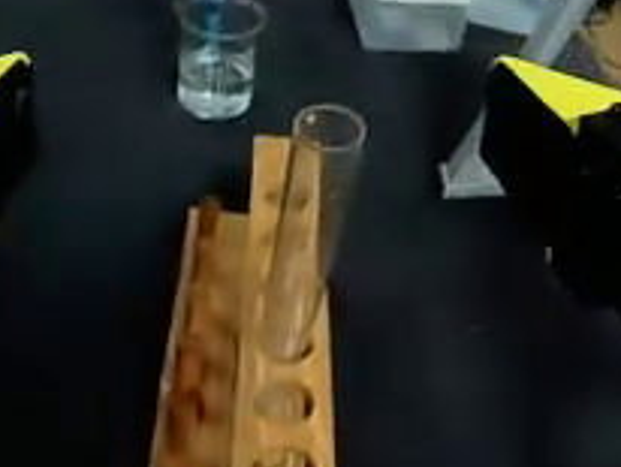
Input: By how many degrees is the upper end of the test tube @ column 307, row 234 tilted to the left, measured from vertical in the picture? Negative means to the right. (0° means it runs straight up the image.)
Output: -13
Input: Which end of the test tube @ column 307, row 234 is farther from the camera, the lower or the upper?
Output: the lower end
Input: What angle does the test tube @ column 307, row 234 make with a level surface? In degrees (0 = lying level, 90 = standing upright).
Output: 88°
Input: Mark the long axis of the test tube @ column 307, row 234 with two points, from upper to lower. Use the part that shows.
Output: column 334, row 106 and column 276, row 359
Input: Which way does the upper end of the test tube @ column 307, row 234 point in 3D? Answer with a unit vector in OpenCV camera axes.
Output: [0.14, -0.67, -0.73]
